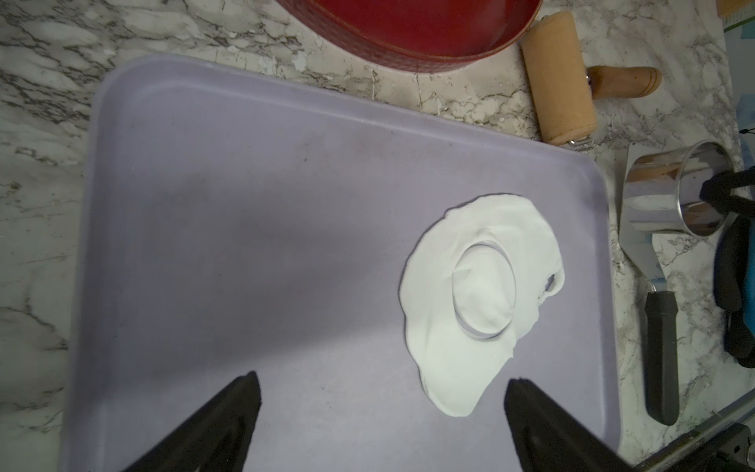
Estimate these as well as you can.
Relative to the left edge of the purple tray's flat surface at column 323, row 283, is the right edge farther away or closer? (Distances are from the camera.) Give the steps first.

Normal (right, down, forward): x=0.35, y=-0.10, z=-0.93
Result: farther away

